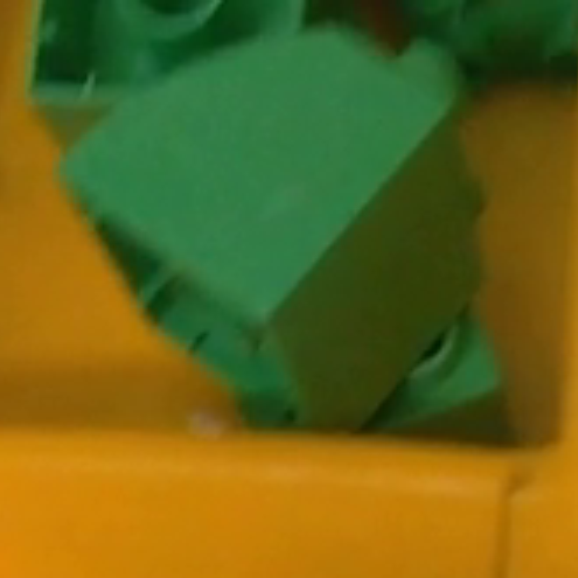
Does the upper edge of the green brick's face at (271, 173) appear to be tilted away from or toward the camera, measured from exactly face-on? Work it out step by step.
Normal (right, down, forward): (-0.21, -0.51, -0.84)
Result: Away from the camera
